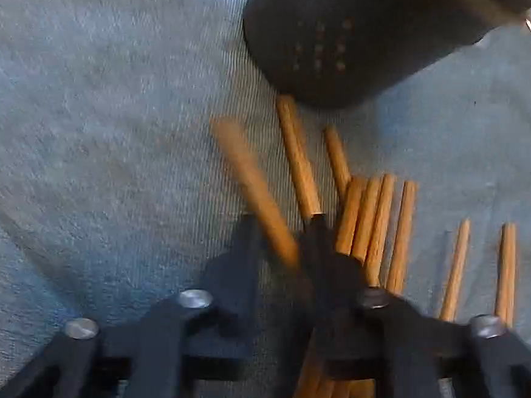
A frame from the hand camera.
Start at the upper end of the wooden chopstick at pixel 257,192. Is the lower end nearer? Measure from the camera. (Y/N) Y
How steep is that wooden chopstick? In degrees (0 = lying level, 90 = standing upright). 9°
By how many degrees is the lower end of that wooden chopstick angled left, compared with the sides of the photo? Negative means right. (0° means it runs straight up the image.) -27
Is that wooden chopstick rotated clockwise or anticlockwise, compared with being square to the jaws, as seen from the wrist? Anticlockwise
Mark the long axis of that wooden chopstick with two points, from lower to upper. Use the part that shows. 296,268 and 219,116
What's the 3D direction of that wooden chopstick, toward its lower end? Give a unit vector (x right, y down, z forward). [0.45, 0.89, -0.11]
